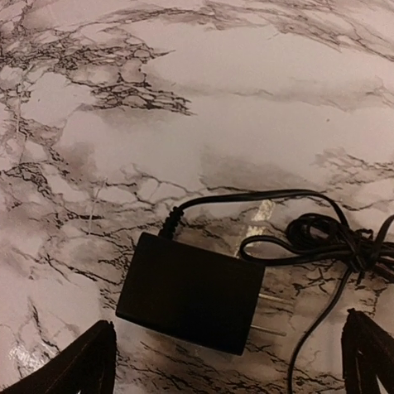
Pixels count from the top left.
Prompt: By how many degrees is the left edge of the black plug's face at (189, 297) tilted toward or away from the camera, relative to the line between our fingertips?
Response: toward by 2 deg

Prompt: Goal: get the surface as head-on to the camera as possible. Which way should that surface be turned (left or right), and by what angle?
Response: turn it right by 5 deg

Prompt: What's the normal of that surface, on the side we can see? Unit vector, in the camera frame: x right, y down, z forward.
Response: [-0.05, -0.35, -0.94]

